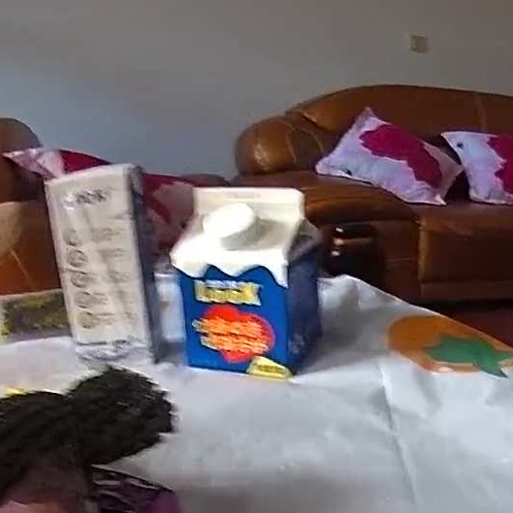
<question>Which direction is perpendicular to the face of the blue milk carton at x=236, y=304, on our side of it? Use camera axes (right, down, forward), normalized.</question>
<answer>x=-0.35, y=0.22, z=-0.91</answer>
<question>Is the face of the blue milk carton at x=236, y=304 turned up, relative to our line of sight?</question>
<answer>Nope</answer>
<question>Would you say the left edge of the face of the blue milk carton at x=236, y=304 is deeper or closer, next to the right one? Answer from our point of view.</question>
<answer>Deeper</answer>
